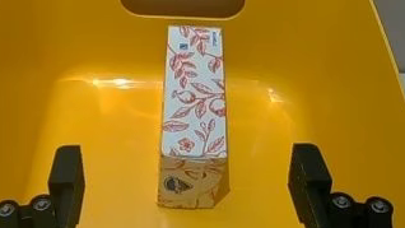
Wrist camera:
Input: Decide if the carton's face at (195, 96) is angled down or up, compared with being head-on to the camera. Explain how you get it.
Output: Normal (right, down, forward): [0.07, -0.57, -0.82]
Result: up
